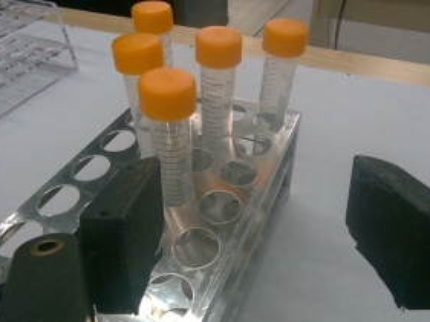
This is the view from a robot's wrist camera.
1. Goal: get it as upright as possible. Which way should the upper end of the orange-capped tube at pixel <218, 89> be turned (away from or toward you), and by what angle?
Turn it away from me by 3°
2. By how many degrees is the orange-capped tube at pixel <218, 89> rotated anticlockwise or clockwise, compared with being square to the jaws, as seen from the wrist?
Clockwise by 5°
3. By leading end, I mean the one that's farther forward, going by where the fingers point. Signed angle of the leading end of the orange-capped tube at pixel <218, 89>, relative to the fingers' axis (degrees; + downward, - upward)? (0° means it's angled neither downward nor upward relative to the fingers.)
59
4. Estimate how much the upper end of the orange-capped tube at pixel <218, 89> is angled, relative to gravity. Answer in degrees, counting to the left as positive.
-5
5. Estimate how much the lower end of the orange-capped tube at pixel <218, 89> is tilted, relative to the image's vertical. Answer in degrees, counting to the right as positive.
-3
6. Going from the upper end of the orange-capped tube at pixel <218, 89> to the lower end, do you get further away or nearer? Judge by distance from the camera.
Further away
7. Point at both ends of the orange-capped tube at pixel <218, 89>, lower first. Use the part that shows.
<214, 146> and <221, 26>
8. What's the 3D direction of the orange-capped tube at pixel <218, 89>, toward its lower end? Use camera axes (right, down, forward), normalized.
[-0.04, 0.70, 0.71]
